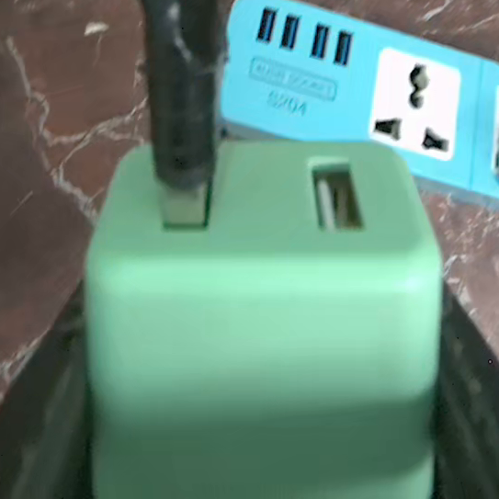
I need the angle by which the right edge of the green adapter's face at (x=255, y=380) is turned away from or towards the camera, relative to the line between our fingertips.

Away by 2 degrees

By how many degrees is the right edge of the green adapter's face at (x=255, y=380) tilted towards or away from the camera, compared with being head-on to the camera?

Away by 2 degrees

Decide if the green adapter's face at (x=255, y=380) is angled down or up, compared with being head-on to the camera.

Down

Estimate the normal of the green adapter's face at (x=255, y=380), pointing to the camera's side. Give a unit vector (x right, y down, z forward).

(0.01, 0.57, -0.82)

